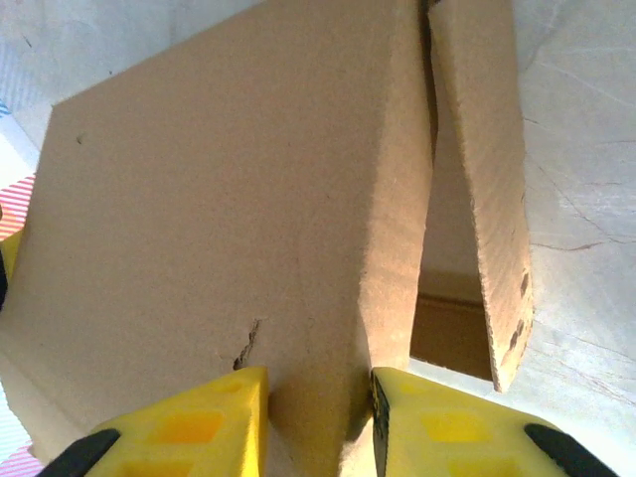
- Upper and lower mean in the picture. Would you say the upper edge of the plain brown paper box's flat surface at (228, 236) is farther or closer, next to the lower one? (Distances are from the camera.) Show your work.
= Normal (right, down, forward): x=-0.62, y=-0.14, z=-0.77
Result: Farther.
